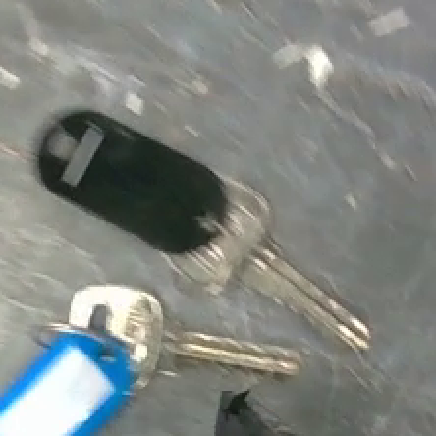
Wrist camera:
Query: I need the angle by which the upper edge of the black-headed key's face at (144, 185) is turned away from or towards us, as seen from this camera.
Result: 7° away
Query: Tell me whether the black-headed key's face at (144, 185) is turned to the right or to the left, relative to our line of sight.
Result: left
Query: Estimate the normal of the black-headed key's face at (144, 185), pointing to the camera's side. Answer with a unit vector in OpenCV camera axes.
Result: x=-0.10, y=-0.09, z=-0.99
